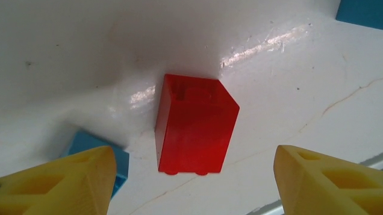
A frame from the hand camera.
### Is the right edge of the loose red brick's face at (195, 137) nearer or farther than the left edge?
farther

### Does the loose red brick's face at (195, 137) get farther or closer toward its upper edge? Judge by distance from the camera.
closer

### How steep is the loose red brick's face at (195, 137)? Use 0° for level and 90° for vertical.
0°

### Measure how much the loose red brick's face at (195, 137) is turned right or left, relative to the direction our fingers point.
11° right

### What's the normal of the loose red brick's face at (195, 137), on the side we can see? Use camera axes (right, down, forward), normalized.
(0.19, 0.49, -0.85)

